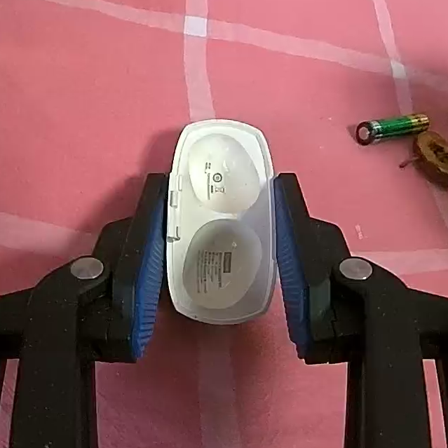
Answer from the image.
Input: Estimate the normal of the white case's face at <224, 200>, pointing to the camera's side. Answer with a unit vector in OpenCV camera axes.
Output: [0.08, -0.24, -0.97]
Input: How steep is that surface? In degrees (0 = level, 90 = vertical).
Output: 16°
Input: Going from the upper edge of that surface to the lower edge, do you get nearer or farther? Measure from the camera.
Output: nearer
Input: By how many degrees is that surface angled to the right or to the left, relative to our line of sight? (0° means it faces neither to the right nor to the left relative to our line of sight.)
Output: 5° to the right
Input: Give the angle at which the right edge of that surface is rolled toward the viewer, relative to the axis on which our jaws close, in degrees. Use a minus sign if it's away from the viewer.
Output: -3
